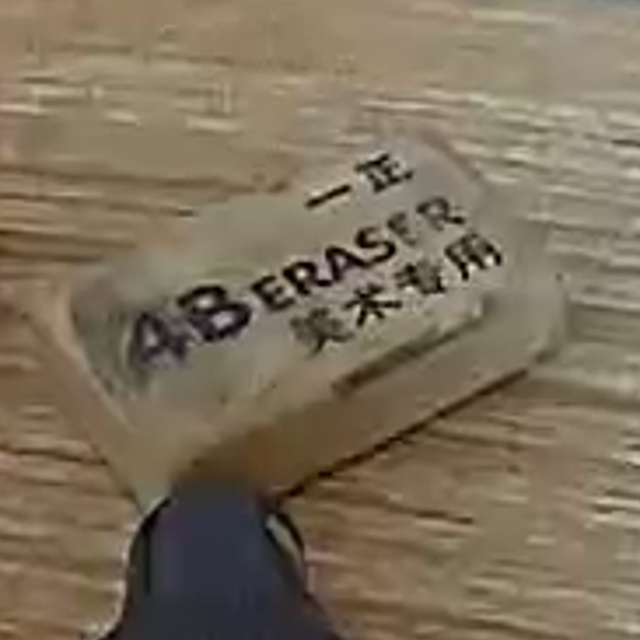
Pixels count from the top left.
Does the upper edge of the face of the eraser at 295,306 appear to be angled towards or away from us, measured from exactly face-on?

away

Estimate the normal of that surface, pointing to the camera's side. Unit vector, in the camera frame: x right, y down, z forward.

[-0.05, -0.68, -0.73]

